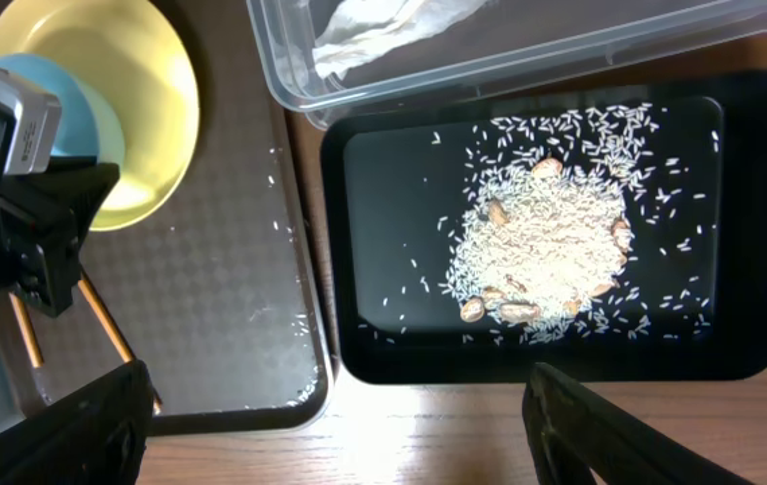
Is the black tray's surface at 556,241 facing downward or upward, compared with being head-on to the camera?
Downward.

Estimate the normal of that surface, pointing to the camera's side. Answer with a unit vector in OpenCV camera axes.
(-0.05, 0.19, -0.98)

